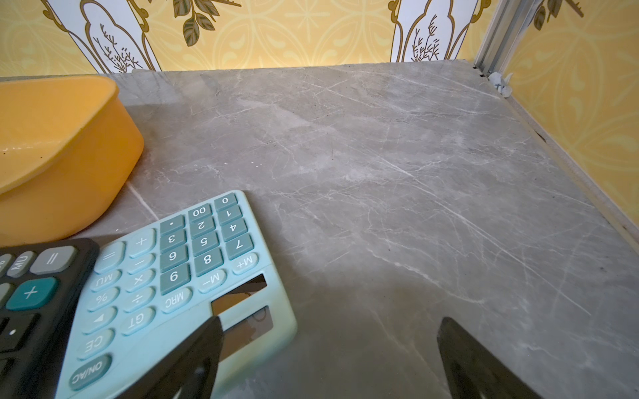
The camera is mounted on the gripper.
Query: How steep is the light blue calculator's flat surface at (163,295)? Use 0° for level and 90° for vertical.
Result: 4°.
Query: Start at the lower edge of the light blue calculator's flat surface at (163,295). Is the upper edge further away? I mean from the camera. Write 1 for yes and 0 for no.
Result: 1
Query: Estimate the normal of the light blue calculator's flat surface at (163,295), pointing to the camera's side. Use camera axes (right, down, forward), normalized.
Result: x=-0.06, y=-0.69, z=-0.72
